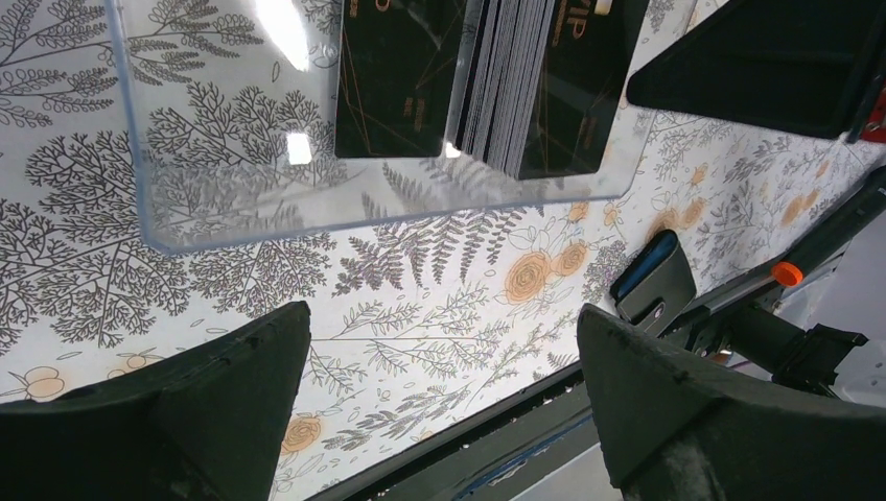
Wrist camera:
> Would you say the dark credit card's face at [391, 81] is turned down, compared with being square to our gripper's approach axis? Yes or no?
no
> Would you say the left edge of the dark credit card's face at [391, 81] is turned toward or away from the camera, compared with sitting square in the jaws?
toward the camera
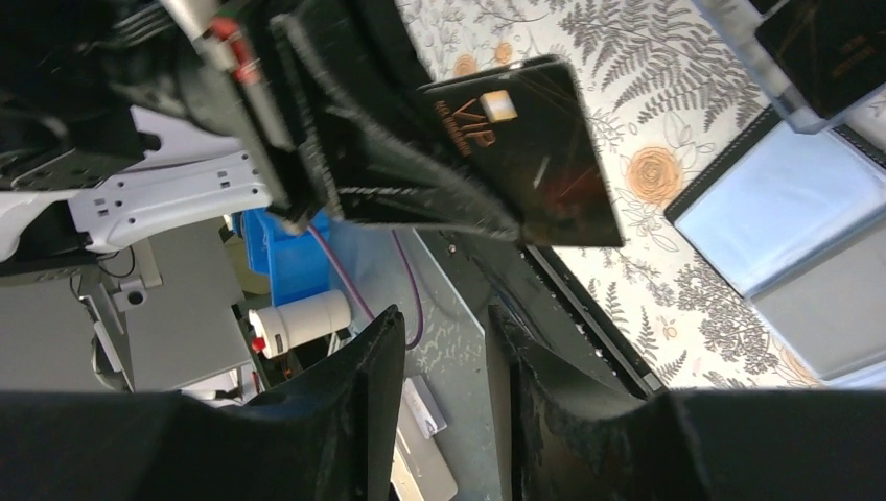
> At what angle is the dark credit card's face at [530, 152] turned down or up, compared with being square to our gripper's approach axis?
down by 6 degrees
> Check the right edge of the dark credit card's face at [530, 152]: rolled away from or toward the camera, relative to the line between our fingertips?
toward the camera
